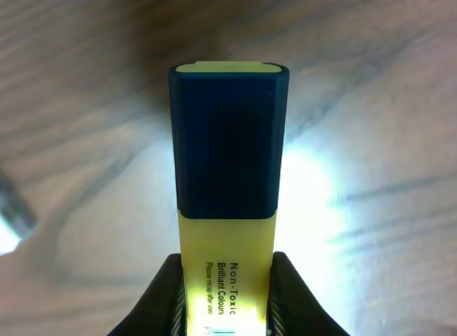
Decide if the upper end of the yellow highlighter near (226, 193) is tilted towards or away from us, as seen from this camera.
Towards us

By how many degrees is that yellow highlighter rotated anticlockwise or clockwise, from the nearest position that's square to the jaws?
Anticlockwise by 1 degree

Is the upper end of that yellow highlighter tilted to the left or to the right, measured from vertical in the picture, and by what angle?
To the left by 1 degree

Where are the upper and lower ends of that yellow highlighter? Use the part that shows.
(224, 61) and (228, 335)

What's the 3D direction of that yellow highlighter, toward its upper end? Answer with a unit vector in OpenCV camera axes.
x=-0.01, y=-0.92, z=-0.39

